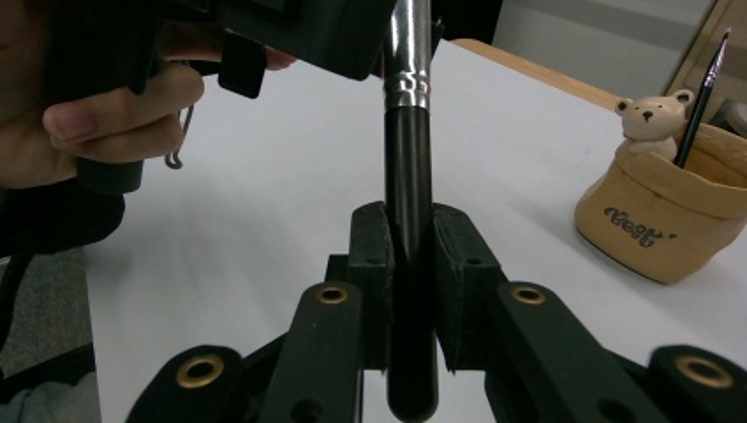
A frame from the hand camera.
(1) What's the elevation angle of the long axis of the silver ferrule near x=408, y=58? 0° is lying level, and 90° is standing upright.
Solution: 42°
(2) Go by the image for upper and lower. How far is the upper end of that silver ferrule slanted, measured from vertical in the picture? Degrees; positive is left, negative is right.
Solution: -3
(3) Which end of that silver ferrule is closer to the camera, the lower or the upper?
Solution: the lower end
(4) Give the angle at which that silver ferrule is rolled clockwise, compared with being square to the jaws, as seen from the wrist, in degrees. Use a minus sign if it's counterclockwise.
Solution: 4
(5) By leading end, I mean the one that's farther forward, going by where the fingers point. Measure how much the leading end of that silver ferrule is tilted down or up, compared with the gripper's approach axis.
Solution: up by 66°
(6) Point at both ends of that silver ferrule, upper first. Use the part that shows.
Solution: x=412, y=0 and x=405, y=110
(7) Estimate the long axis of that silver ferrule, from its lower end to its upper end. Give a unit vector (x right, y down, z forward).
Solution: (0.07, -0.99, 0.11)
